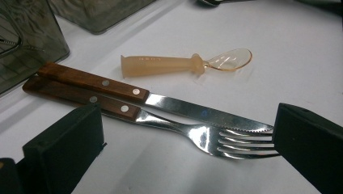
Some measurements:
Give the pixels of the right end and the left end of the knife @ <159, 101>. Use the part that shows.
<272, 133> and <38, 67>
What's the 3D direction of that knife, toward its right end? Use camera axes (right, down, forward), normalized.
[0.96, 0.27, -0.02]
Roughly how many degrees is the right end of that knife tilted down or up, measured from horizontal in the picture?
16° down.
